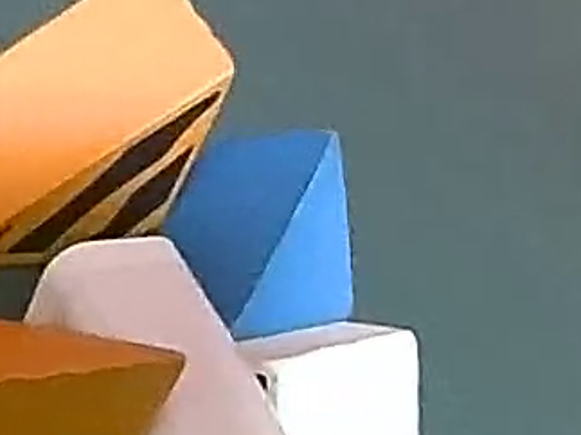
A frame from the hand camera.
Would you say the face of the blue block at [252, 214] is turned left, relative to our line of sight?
yes

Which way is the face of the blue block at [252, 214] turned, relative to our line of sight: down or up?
up

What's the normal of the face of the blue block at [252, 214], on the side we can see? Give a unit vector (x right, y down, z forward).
(-0.46, -0.62, -0.64)

